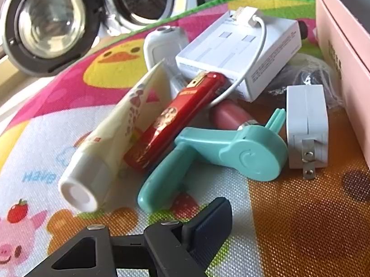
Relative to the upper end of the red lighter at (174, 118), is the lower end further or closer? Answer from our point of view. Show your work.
Ends: lower (132, 168); upper (219, 71)
Axis, upper to lower (right, down, forward): x=-0.64, y=0.72, z=-0.26
Result: Closer
